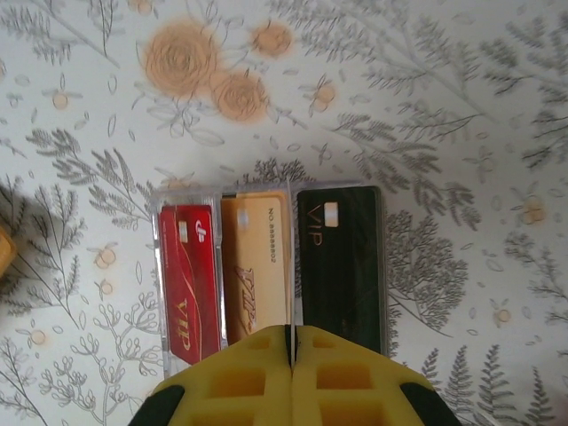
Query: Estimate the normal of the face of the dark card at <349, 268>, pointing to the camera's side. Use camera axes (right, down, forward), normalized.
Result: [-0.60, 0.05, -0.80]
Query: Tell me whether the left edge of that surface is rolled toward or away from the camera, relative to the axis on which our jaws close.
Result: away from the camera
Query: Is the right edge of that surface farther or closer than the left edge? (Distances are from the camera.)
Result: closer
